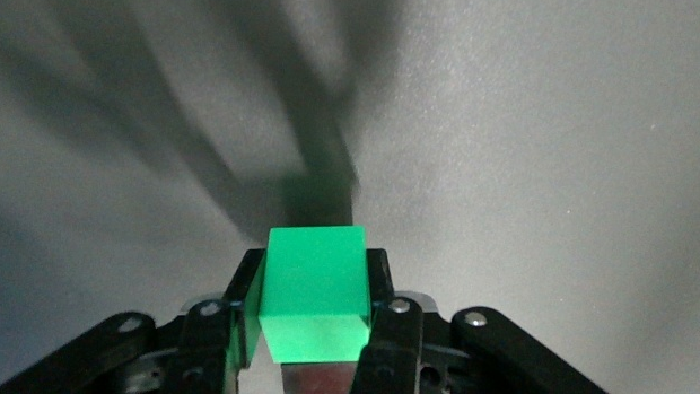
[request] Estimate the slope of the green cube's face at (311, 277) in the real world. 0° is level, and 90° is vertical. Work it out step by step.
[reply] Normal (right, down, forward): (-0.01, -0.68, -0.74)
Up: (0.08, 0.73, -0.68)
Result: 90°.
